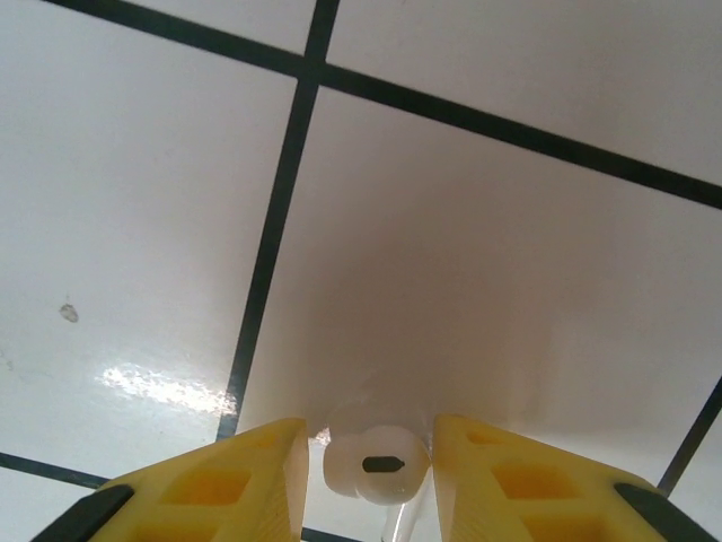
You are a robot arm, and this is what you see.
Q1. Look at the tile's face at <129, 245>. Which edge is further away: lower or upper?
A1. the lower edge

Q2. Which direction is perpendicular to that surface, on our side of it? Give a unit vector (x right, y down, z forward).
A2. (-0.02, 0.27, -0.96)

